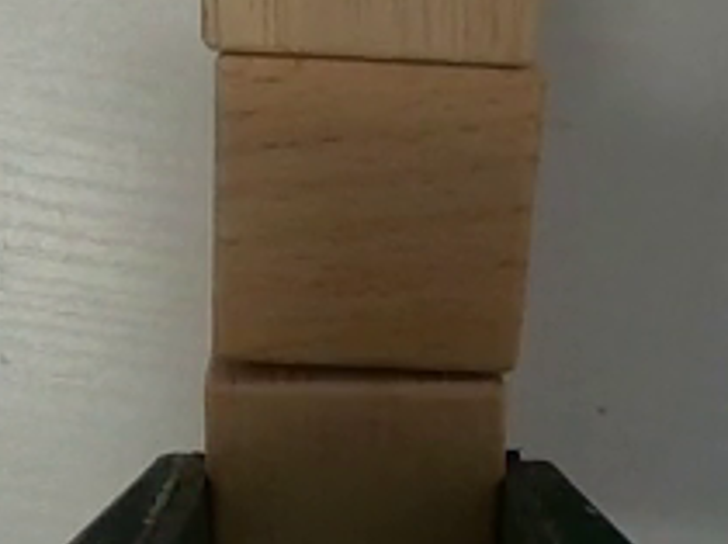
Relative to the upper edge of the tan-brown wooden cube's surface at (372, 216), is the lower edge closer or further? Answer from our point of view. further
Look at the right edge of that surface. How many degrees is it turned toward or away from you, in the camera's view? away from me by 2°
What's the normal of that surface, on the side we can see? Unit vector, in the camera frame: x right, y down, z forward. (0.02, 0.35, -0.94)
